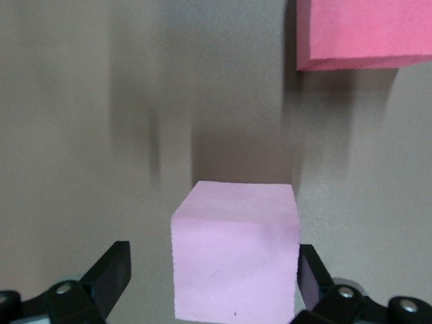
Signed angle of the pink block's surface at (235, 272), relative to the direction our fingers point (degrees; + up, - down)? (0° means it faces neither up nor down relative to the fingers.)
-7
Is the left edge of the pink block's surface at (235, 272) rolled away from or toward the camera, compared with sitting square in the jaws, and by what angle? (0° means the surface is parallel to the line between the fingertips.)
8 degrees away from the camera
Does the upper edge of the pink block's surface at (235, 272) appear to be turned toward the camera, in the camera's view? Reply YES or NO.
YES
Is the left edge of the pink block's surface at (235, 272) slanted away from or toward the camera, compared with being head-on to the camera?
away from the camera
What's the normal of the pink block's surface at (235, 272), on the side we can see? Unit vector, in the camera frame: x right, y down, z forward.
x=-0.19, y=0.24, z=-0.95
